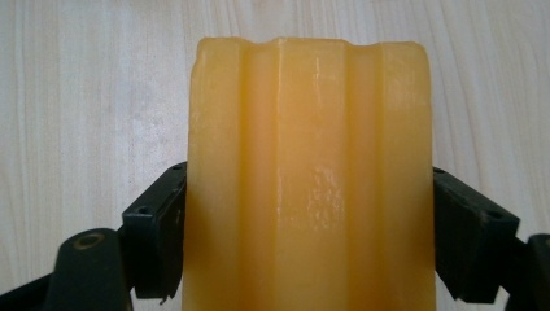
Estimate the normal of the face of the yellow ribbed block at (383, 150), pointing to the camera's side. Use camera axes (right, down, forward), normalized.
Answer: [-0.01, -0.08, -1.00]
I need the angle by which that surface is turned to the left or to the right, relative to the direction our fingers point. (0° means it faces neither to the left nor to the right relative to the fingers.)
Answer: to the left by 1°
